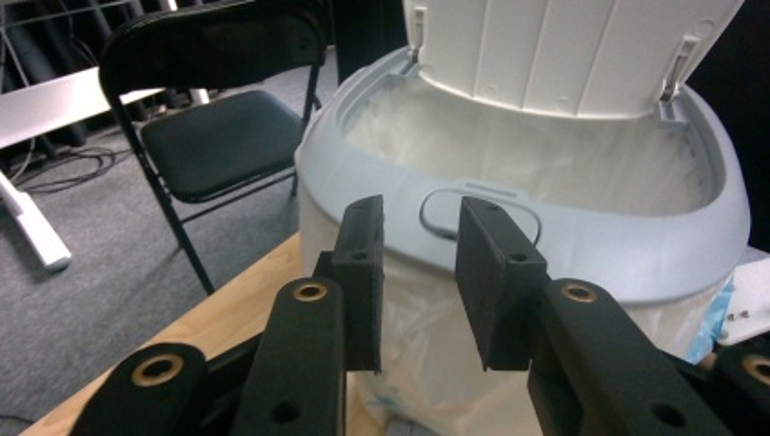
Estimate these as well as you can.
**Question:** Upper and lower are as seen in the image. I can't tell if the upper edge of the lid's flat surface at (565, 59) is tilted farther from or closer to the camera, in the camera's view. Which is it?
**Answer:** closer

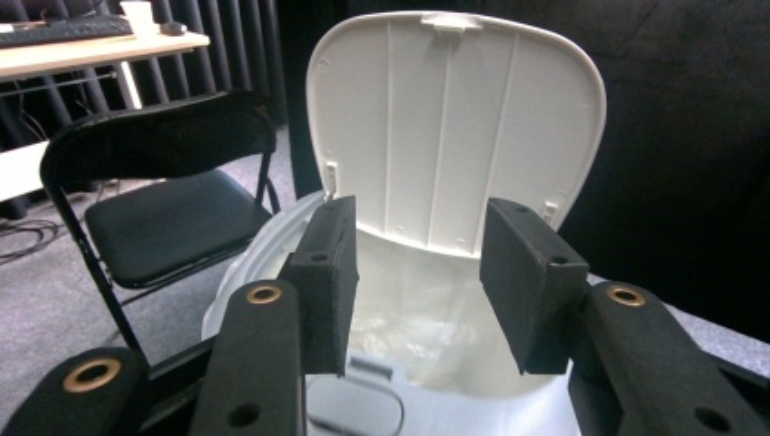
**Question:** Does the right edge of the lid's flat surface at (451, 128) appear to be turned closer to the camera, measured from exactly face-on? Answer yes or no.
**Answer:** yes

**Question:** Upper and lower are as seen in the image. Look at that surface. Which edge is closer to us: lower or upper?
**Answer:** upper

